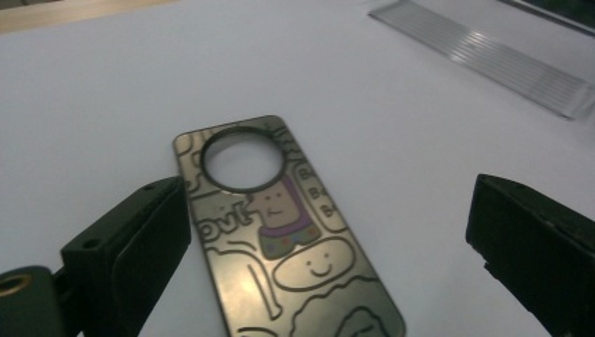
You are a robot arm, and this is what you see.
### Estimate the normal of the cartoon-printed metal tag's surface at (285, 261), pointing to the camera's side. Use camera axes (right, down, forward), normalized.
[0.11, -0.62, -0.78]

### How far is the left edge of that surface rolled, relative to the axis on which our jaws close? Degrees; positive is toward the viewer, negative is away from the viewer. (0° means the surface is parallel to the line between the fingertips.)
7

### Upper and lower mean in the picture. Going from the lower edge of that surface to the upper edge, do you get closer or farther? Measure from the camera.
Farther.

